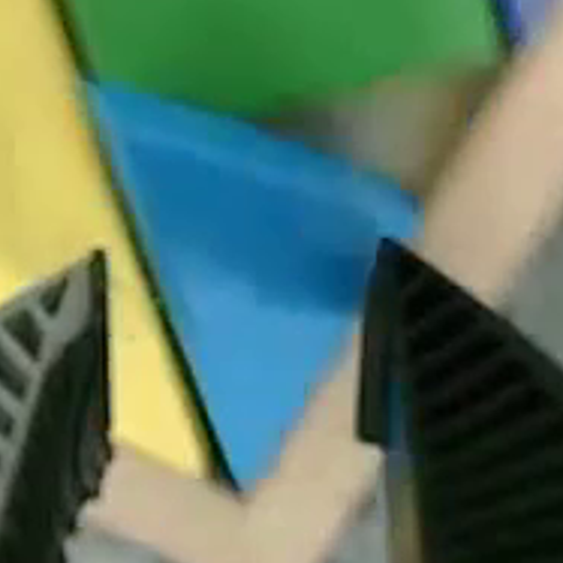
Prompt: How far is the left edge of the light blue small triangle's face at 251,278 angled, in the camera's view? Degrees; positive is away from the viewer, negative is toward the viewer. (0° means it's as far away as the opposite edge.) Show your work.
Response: Normal (right, down, forward): x=0.06, y=0.46, z=-0.89
Result: -3

